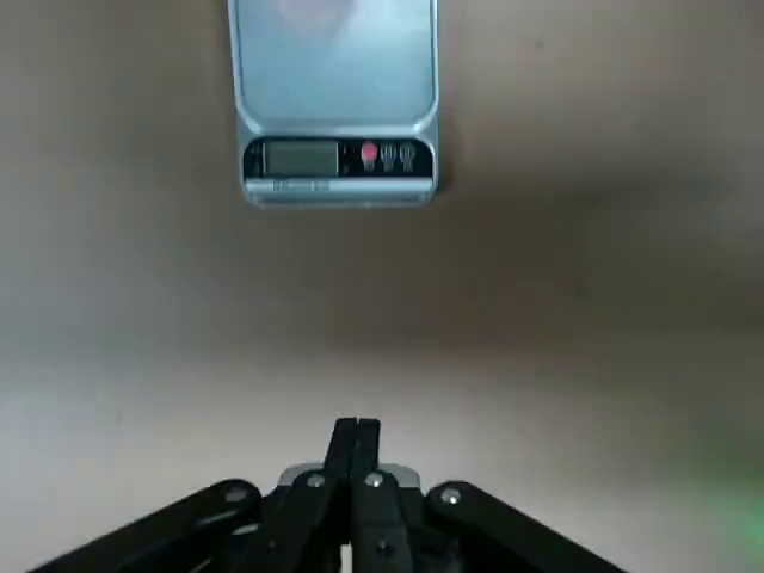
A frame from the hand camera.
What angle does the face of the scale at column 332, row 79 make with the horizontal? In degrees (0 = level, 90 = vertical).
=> 1 deg
